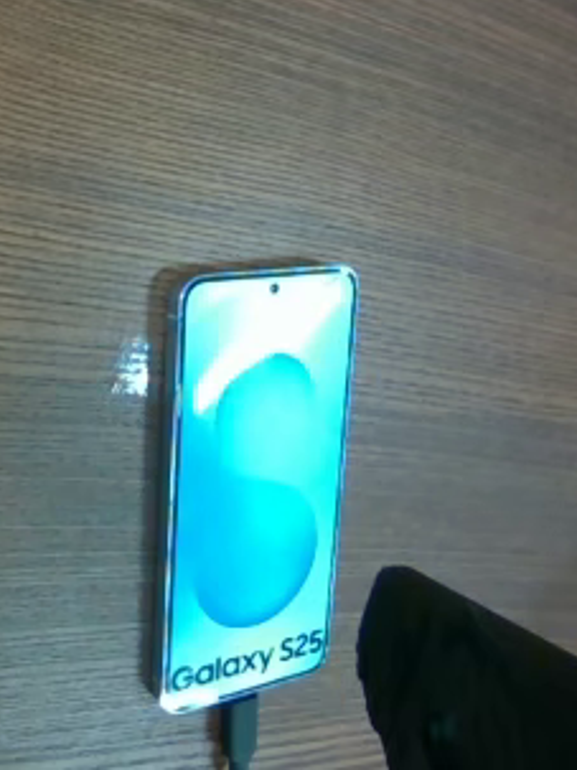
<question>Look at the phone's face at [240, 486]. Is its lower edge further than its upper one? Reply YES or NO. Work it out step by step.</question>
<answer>Normal (right, down, forward): x=0.66, y=0.22, z=-0.72
Result: YES</answer>
